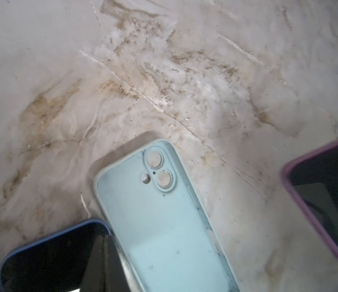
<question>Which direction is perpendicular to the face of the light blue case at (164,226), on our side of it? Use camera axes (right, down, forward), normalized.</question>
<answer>[0.60, -0.19, -0.78]</answer>
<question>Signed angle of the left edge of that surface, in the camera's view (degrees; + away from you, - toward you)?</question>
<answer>-36</answer>
